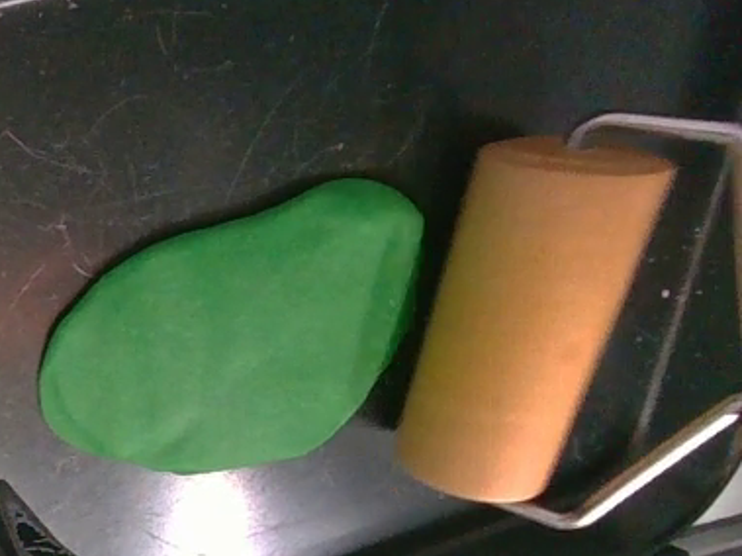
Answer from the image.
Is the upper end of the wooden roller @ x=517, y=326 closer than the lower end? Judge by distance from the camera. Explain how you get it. Ends: upper x=579, y=139; lower x=460, y=497
Axis, lower to upper (right, down, forward): (0.16, -0.92, -0.37)
Result: Yes.
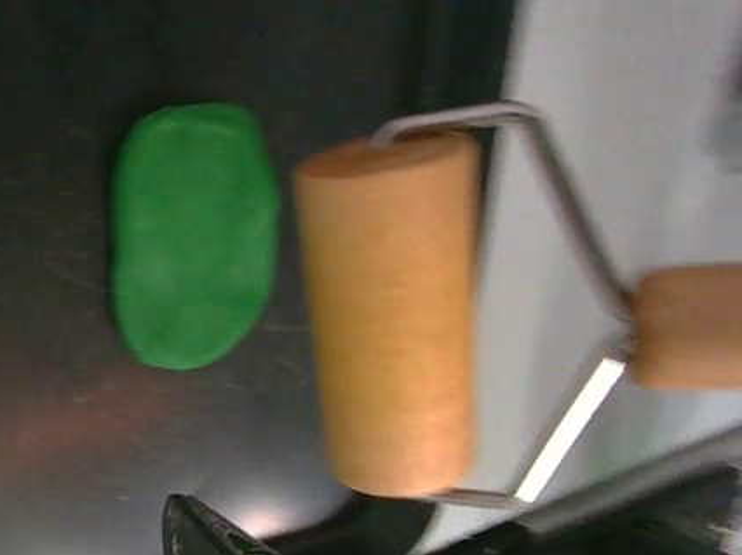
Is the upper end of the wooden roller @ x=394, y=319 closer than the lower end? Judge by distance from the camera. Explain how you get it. Ends: upper x=379, y=136; lower x=406, y=496
Axis, lower to upper (right, down, forward): (-0.11, -0.94, -0.31)
Result: Yes.
